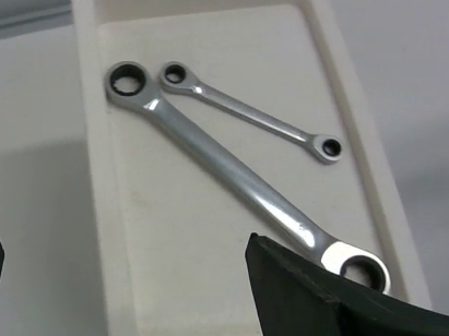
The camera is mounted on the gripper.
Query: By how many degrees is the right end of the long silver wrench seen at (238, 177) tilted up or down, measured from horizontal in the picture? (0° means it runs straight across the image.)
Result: 39° down
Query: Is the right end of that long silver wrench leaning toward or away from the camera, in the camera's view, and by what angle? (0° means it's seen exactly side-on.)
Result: 3° toward the camera
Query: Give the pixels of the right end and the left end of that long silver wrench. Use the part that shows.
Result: (384, 297) and (108, 70)
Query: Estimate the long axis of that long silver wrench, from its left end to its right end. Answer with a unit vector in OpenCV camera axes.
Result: (0.76, 0.64, -0.08)
